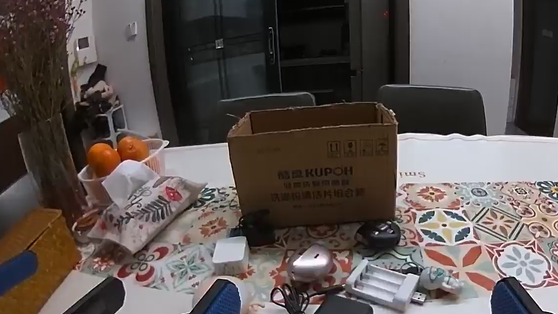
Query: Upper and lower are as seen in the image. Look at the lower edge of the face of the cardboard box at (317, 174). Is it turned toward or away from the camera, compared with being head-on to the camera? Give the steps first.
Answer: Normal (right, down, forward): x=-0.14, y=0.38, z=-0.91
Result: away
